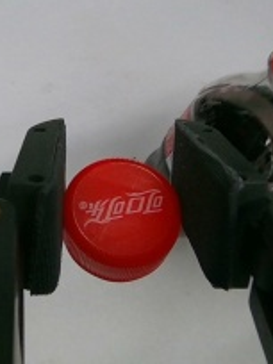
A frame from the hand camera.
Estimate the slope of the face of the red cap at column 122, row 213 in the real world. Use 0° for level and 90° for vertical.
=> 14°
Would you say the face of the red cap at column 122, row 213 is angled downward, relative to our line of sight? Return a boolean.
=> false
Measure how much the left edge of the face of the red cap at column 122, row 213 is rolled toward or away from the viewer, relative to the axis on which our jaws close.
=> toward by 4°
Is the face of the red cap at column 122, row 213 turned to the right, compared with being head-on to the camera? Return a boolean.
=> true
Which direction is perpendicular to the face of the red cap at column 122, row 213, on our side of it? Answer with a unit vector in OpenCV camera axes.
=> [0.16, -0.45, -0.88]
